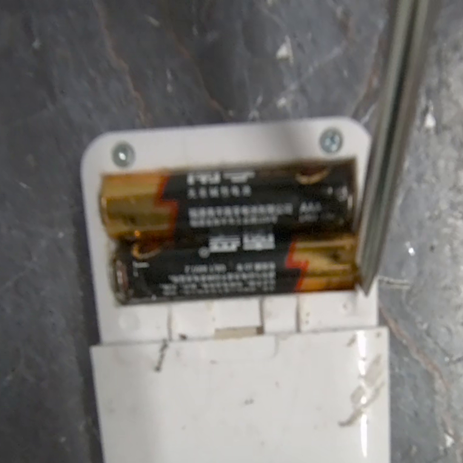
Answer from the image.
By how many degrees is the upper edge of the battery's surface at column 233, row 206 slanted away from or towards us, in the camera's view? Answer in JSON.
{"direction": "away", "degrees": 6}

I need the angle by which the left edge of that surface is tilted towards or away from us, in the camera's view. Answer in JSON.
{"direction": "away", "degrees": 1}

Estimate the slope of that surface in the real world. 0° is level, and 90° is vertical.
6°.

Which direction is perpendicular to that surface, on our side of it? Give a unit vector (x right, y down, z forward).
[-0.02, -0.05, -1.00]

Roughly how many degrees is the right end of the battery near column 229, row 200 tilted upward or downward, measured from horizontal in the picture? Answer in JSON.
{"direction": "up", "degrees": 3}

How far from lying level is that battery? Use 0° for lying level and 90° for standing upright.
3°.

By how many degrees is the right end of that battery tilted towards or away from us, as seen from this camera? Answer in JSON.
{"direction": "towards", "degrees": 1}

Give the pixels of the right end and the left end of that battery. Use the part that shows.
column 354, row 193 and column 100, row 208

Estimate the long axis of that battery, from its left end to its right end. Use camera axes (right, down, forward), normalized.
[1.00, -0.06, -0.02]

